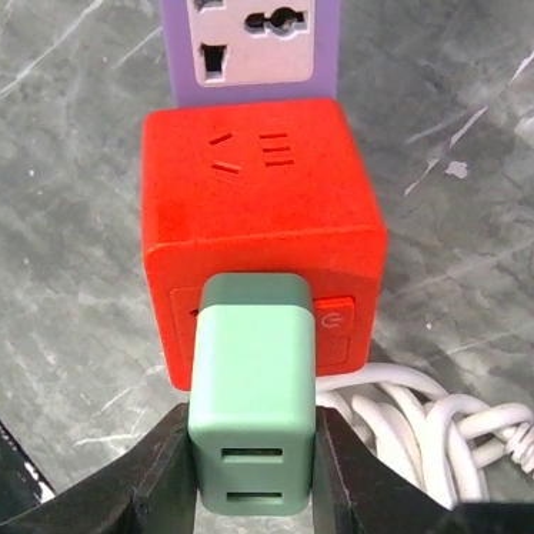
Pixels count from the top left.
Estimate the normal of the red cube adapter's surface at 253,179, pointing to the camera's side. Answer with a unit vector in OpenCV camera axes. (-0.01, -0.70, -0.71)
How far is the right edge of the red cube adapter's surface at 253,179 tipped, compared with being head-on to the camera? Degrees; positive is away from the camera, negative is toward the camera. -3
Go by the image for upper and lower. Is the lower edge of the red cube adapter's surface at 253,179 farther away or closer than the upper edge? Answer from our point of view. closer
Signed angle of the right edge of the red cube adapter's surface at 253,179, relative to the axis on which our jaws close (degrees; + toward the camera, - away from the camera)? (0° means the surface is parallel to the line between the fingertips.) -1
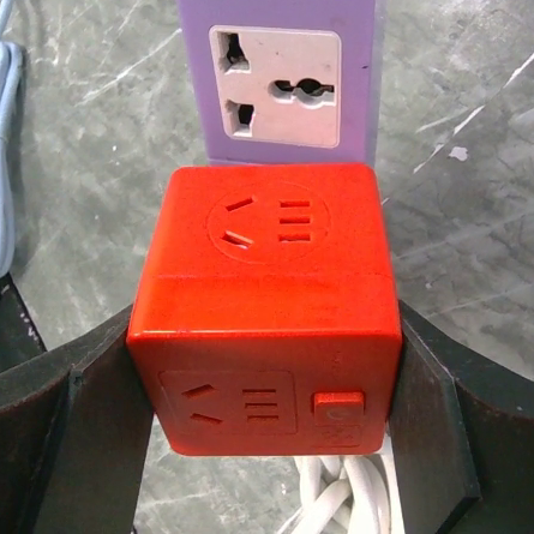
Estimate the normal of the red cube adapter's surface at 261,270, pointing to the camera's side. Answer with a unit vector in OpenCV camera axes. (-0.07, -0.67, -0.74)
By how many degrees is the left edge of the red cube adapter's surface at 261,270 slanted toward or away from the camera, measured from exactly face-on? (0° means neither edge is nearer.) 6 degrees away
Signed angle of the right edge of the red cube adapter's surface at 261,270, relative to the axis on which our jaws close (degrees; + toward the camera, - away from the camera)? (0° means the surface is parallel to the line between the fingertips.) 1
